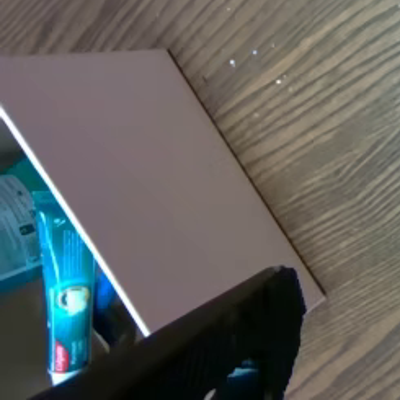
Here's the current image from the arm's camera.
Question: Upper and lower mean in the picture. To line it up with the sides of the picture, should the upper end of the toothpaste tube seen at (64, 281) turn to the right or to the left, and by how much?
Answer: turn it 6° to the right

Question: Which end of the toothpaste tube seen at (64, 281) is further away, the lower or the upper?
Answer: the lower end

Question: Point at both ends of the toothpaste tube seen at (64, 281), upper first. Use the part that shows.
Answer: (54, 189) and (74, 378)

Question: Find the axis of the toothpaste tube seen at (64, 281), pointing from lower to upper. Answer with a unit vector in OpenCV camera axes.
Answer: [-0.07, -0.90, -0.42]

